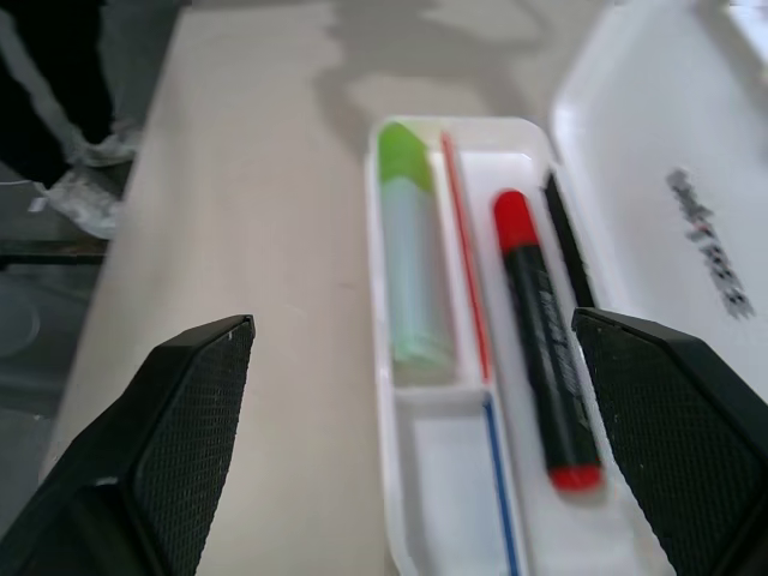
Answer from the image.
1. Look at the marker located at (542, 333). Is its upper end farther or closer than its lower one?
Farther.
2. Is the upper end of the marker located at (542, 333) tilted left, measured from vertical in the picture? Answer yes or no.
Yes.
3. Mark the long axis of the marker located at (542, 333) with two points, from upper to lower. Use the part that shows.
(505, 190) and (581, 491)
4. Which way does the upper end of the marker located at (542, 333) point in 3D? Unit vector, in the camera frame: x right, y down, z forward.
[-0.08, -0.88, 0.47]
